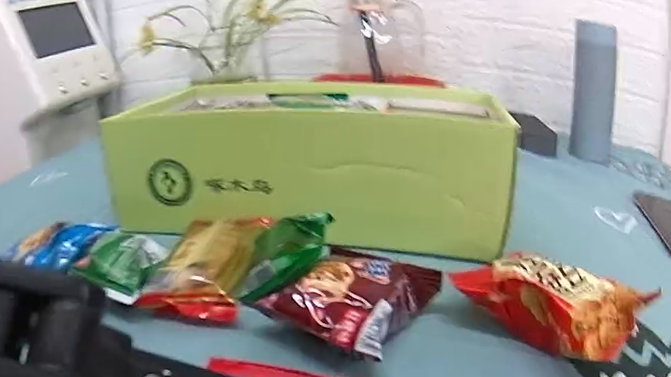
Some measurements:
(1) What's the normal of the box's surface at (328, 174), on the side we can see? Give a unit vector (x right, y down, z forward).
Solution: (-0.20, 0.30, -0.93)
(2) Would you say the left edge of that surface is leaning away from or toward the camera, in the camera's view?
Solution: Away
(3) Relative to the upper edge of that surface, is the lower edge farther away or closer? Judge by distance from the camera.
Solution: Farther away
